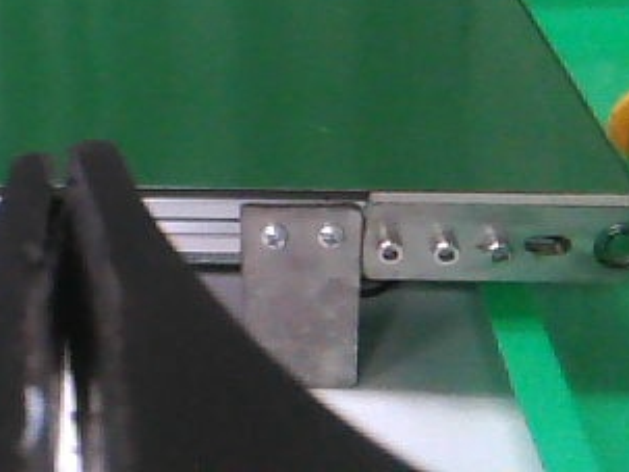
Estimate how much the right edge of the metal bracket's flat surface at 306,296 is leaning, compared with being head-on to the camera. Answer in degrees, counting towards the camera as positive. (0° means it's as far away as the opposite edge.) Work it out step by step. Normal (right, down, forward): [0.10, 0.65, -0.75]
Result: -7
